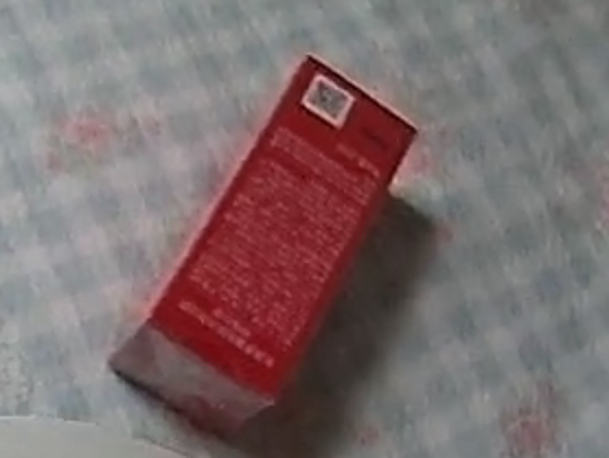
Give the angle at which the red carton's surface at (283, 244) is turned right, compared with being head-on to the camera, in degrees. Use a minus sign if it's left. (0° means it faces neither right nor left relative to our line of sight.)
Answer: 25
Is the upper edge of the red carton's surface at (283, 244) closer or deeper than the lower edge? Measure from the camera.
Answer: deeper
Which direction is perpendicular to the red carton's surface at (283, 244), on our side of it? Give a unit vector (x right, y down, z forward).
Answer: [0.40, -0.38, -0.83]
